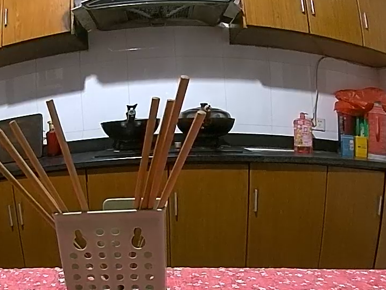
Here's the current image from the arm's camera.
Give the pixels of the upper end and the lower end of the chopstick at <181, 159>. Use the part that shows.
<202, 110> and <159, 209>
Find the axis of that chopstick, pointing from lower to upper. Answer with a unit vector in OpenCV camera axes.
[0.38, -0.86, -0.34]
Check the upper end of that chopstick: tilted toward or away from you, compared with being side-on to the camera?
Toward
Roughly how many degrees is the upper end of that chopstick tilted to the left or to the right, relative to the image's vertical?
Right by 24 degrees
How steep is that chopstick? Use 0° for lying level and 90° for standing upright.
60 degrees
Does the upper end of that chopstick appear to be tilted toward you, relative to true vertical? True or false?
True
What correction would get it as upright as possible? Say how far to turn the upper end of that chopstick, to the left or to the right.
Turn it left by 23 degrees
